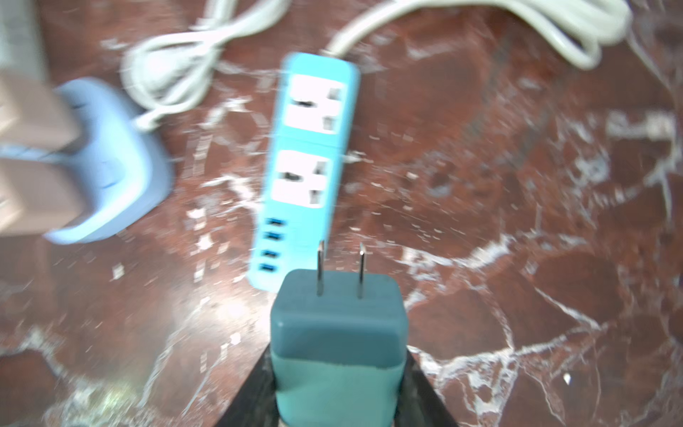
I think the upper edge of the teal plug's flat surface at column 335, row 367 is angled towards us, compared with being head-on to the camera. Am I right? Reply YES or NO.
YES
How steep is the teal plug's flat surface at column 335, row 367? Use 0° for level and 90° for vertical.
14°.
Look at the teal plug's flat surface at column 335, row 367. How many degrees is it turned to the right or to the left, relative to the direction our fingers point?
To the left by 5°.
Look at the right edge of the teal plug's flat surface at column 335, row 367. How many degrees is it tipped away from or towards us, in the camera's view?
Towards us by 6°.
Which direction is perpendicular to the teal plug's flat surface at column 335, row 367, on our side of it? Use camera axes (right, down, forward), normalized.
x=-0.04, y=0.27, z=-0.96
